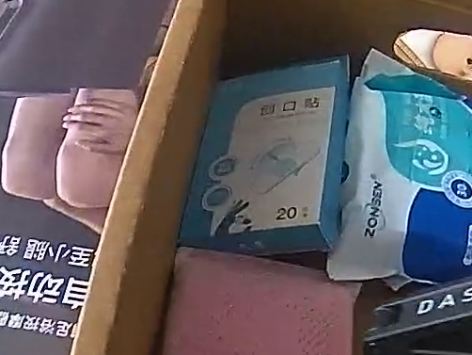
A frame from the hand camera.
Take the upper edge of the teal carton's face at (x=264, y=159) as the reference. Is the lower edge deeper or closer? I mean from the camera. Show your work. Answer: Normal (right, down, forward): (-0.36, -0.61, -0.70)
Result: Closer.
